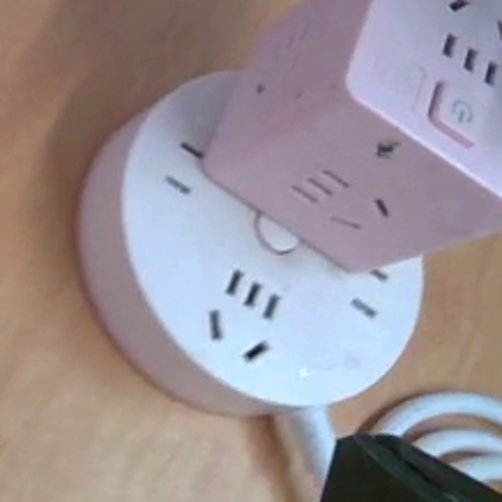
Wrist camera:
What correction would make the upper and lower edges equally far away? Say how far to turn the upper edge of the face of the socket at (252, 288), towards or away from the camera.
turn it 14° towards the camera
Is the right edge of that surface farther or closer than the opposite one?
farther
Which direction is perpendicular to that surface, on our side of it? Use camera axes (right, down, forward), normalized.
x=0.56, y=-0.23, z=-0.80
